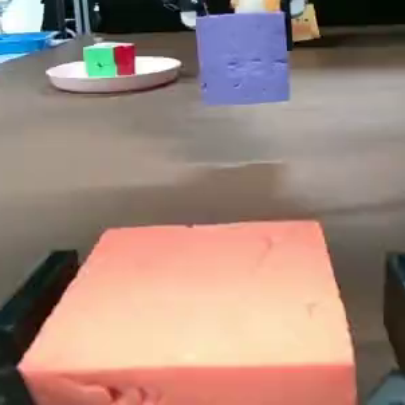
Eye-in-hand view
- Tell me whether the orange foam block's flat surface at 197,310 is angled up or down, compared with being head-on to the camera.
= Up
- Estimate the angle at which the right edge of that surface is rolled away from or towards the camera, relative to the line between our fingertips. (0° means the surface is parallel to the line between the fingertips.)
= Towards the camera by 3°
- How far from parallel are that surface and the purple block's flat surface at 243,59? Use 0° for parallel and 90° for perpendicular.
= 89°
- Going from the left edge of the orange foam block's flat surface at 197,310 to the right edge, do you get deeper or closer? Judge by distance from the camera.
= Closer
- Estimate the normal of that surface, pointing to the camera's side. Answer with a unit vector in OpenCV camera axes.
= [-0.09, -0.91, -0.41]
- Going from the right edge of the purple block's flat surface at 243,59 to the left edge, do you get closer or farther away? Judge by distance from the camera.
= Farther away
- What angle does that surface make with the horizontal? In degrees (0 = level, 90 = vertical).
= 90°
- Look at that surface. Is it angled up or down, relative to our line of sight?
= Down
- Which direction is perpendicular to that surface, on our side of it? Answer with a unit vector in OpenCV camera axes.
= [-0.26, 0.41, -0.88]
